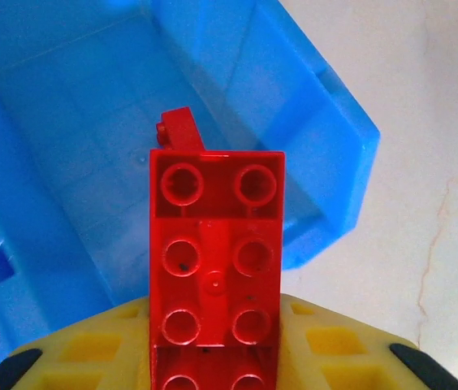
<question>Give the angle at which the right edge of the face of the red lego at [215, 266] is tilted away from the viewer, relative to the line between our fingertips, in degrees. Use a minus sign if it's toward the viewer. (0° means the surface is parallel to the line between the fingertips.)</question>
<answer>4</answer>
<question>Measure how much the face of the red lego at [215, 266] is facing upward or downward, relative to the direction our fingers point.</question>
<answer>upward by 25 deg</answer>
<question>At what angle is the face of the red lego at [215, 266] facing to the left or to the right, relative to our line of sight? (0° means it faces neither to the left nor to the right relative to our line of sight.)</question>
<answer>to the right by 4 deg</answer>
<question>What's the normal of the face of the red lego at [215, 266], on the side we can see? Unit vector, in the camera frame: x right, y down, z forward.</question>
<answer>[0.12, 0.01, -0.99]</answer>
